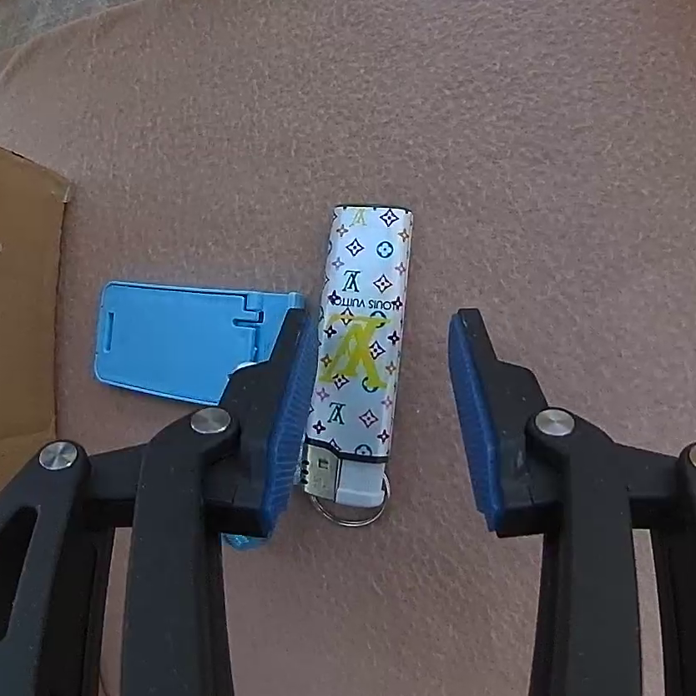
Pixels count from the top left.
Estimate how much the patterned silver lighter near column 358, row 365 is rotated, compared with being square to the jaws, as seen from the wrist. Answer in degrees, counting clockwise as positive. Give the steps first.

Ends: upper column 374, row 205; lower column 342, row 524
Axis, lower to upper (right, down, forward): [0.11, -0.99, -0.02]
Fingers: [0.06, -0.53, 0.84]
Result: 6

